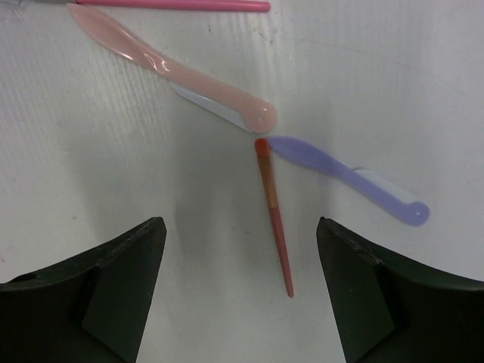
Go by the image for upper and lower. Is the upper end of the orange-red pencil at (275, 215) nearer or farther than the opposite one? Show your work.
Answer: Ends: upper (259, 138); lower (291, 296)
Axis, lower to upper (right, down, forward): [-0.22, -0.90, -0.37]
Result: nearer
